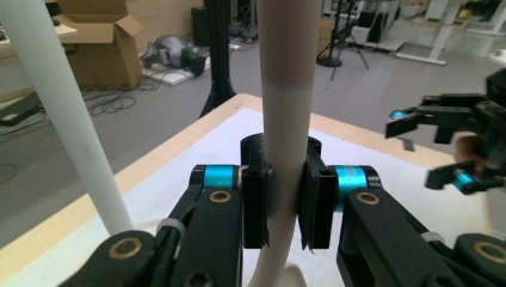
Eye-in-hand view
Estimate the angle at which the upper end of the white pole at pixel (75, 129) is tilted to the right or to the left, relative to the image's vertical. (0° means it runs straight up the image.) 25 degrees to the left
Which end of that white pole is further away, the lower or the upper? The lower end
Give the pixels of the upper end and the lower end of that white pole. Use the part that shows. (13, 0) and (123, 232)
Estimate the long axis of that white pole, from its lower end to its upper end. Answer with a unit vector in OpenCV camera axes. [0.01, -0.81, -0.58]
